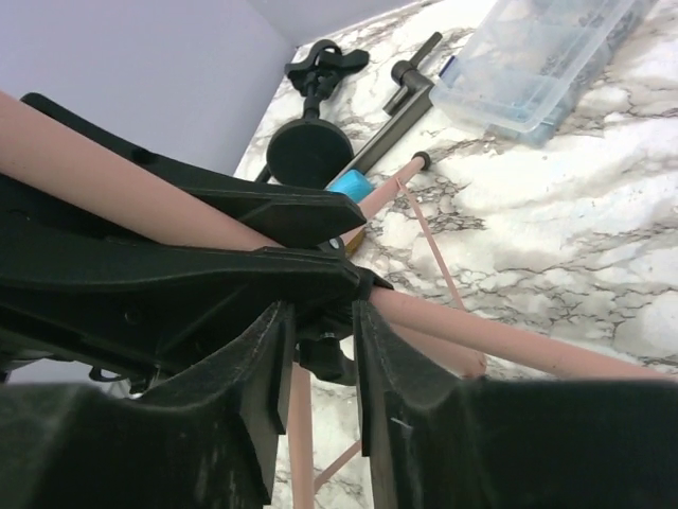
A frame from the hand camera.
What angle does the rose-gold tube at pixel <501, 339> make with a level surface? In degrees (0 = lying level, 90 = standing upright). 42 deg
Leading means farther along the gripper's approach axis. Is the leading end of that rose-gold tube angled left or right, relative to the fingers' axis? left
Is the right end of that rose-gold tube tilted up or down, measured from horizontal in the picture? down
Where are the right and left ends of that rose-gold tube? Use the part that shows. <672, 390> and <369, 300>
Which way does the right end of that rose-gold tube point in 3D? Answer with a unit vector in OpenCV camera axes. [0.96, 0.28, -0.09]
